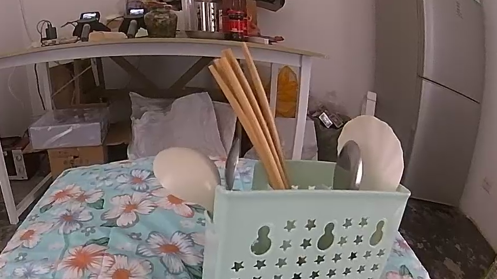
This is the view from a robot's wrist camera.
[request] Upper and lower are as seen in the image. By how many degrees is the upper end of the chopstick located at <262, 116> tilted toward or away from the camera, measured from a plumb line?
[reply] 0 deg.
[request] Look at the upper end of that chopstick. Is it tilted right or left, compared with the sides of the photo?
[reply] Left.
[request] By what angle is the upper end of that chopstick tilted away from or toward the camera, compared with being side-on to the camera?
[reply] Toward the camera by 12 deg.
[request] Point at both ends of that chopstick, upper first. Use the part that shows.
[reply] <226, 49> and <291, 187>
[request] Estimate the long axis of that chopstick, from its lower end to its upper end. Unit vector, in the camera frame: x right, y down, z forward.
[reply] (-0.41, -0.88, -0.24)
